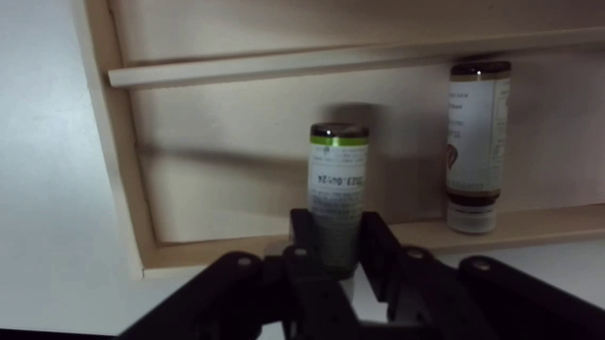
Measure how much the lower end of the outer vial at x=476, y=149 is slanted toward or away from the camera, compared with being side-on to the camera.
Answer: 11 degrees away
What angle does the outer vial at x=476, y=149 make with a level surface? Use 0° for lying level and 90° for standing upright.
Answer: 2 degrees
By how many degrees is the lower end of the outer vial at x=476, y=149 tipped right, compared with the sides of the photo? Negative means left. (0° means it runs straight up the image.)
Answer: -4
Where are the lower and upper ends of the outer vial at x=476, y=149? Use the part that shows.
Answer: x=469, y=233 and x=483, y=62
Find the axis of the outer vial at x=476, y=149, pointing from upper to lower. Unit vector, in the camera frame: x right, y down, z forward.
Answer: [0.05, 0.97, 0.22]
